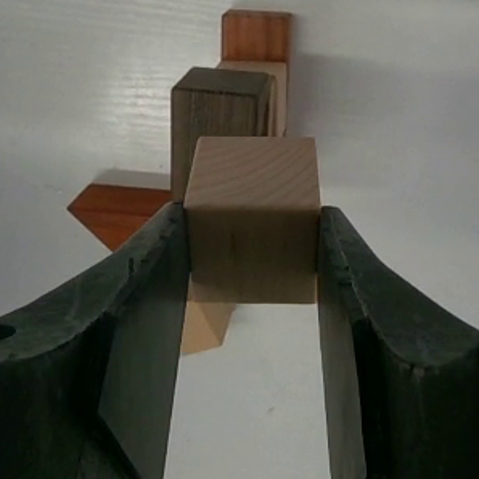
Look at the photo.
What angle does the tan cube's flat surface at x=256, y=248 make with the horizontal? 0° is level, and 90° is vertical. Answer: 7 deg.
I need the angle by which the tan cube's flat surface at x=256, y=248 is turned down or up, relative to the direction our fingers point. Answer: 23 deg up.
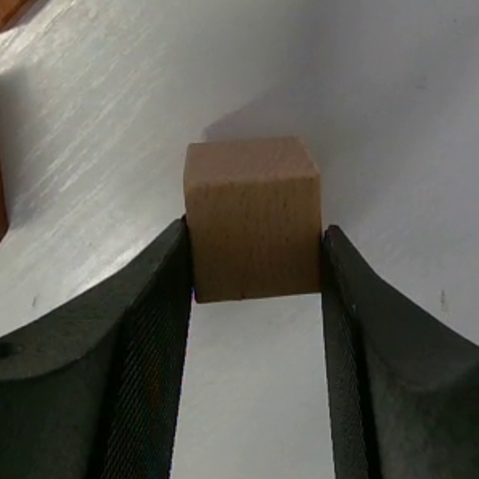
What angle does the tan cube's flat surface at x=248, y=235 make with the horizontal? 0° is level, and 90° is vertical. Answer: 2 deg.
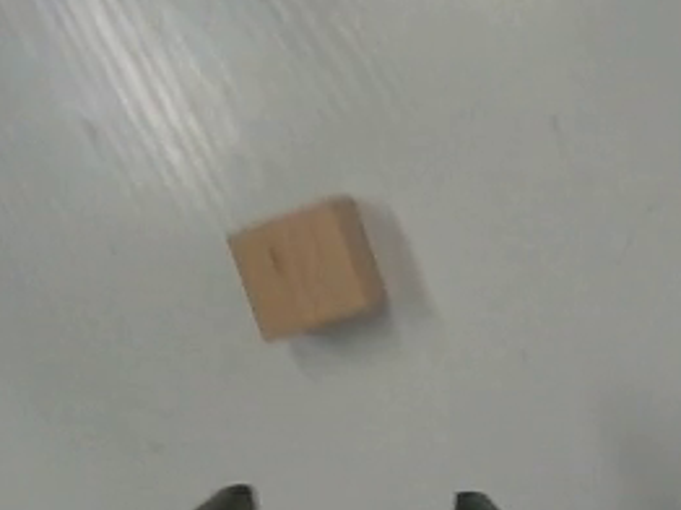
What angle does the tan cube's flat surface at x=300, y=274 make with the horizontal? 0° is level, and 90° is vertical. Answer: 1 deg.
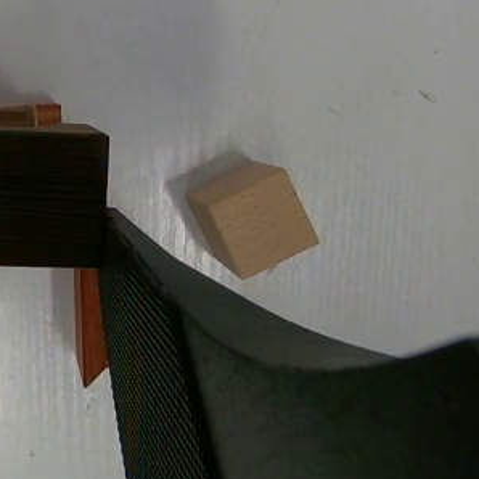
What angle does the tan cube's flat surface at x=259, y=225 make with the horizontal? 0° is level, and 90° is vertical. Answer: 2 deg.
